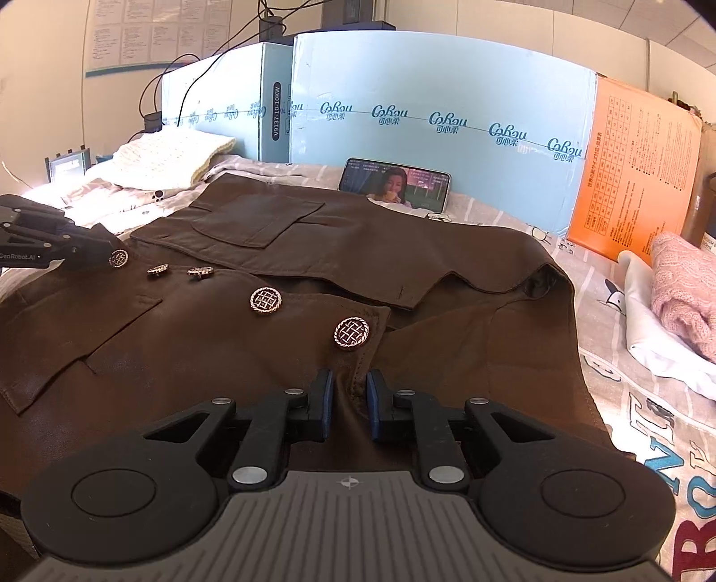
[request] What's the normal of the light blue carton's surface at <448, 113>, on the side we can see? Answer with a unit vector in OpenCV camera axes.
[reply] x=-0.35, y=0.43, z=-0.83
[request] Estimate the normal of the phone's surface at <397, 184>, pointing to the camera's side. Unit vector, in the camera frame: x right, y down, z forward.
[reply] x=-0.24, y=-0.17, z=-0.96
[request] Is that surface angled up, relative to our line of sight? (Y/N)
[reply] Y
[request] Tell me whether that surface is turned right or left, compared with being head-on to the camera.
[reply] left
